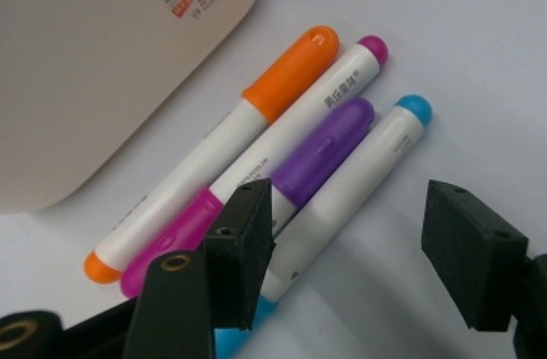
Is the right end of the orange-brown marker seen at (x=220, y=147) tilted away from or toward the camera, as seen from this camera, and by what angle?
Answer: 0°
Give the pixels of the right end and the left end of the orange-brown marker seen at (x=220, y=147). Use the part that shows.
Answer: (x=335, y=33) and (x=89, y=277)
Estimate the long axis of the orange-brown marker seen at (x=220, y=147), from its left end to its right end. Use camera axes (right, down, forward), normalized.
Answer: (0.69, -0.72, 0.04)
